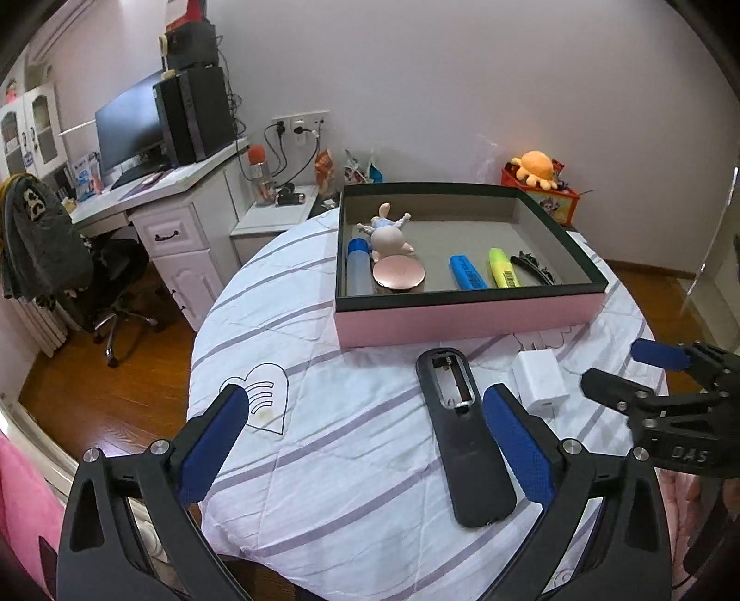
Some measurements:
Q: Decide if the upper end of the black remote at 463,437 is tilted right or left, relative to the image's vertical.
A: Left
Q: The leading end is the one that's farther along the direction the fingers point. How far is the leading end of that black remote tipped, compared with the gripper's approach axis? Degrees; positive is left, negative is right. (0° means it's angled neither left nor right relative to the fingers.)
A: 9
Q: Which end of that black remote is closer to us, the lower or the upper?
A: Lower
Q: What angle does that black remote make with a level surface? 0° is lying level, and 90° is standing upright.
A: 1 degree
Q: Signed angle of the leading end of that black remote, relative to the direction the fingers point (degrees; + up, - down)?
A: 29
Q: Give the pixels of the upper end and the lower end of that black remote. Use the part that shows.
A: 432,348 and 489,524
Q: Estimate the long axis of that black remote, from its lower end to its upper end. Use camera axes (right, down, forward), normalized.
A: [-0.16, -0.68, 0.71]
